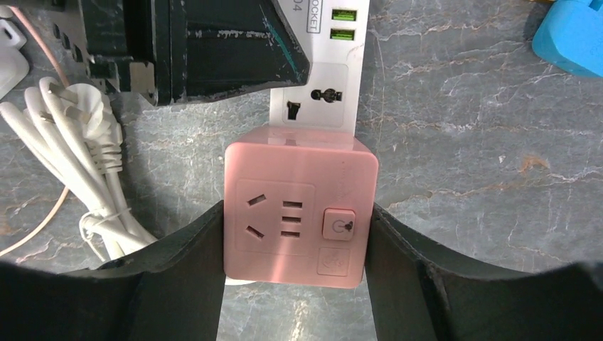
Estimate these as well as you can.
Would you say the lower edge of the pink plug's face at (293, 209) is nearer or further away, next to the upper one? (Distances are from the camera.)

Further away.

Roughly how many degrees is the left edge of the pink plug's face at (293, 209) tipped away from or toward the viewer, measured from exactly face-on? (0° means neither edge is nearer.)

2 degrees away.

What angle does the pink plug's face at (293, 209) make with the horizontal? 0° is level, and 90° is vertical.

4 degrees.

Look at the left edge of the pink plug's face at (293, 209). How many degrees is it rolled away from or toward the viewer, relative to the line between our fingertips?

1 degree away.

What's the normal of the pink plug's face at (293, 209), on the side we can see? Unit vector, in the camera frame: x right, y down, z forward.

(-0.01, 0.21, -0.98)

